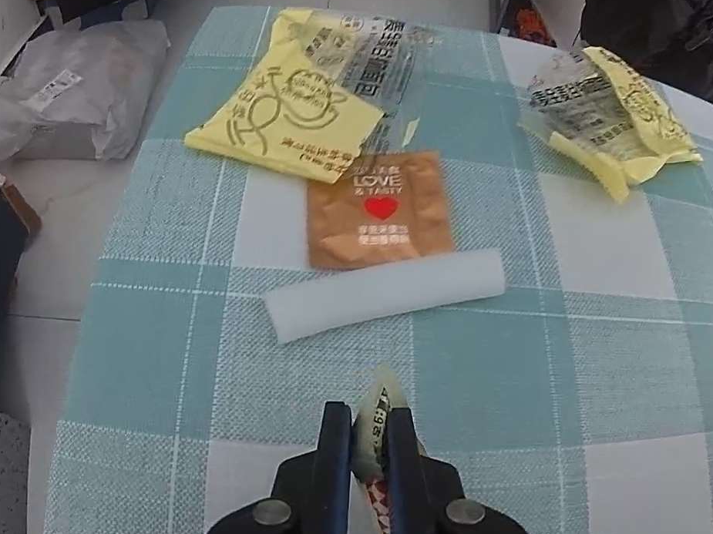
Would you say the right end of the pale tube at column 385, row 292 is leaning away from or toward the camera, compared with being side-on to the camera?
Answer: away
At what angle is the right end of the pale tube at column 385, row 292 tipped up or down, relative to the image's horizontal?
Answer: 12 degrees up
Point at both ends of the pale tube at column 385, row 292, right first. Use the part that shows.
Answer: column 503, row 267 and column 268, row 316
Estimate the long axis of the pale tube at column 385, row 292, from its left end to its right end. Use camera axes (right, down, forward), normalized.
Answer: (0.96, -0.19, 0.21)
